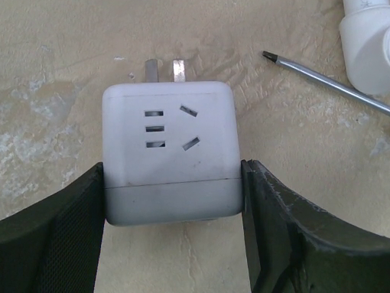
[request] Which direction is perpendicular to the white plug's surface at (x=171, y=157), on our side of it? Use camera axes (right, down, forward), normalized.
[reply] [0.13, -0.04, -0.99]
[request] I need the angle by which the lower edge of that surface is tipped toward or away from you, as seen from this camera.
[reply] 1° toward
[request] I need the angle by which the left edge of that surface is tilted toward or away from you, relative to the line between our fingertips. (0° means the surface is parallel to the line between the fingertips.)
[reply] 7° toward
